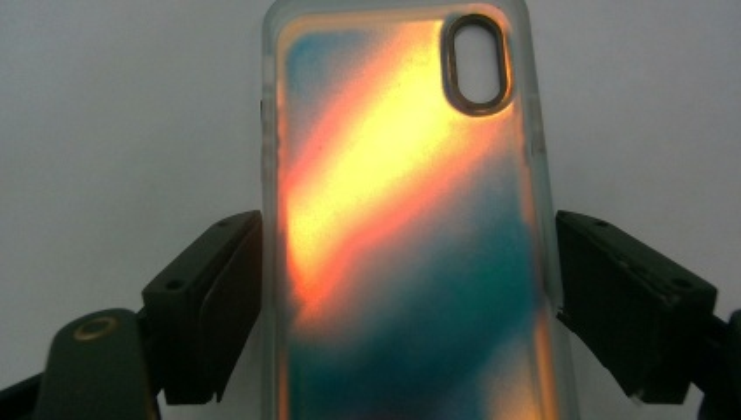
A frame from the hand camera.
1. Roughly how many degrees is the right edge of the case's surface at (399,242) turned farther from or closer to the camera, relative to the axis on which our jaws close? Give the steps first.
Normal (right, down, forward): (-0.03, -0.13, -0.99)
Line between the fingertips: (1.00, 0.00, 0.00)
Result: 1° closer.
